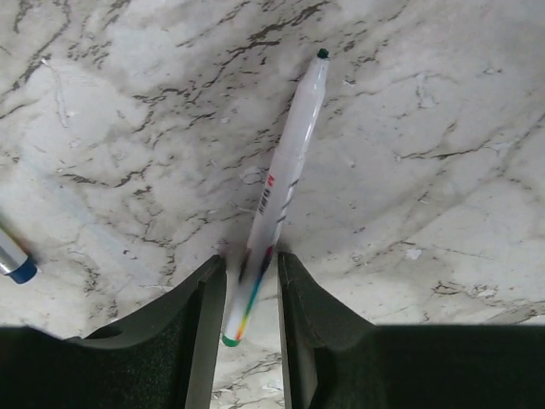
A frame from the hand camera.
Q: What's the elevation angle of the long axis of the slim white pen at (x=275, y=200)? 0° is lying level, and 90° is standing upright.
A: 2°.
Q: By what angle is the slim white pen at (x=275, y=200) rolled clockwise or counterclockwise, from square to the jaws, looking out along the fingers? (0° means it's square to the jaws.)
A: Clockwise by 15°.
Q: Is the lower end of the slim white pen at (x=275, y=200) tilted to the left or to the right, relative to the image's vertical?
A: To the left.
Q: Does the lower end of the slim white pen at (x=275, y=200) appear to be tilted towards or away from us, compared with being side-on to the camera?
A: Away from us.
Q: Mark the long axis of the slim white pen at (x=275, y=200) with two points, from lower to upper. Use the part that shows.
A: (x=228, y=345) and (x=323, y=49)
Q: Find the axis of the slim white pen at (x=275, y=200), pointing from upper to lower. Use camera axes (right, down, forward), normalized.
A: [-0.26, 0.81, 0.53]
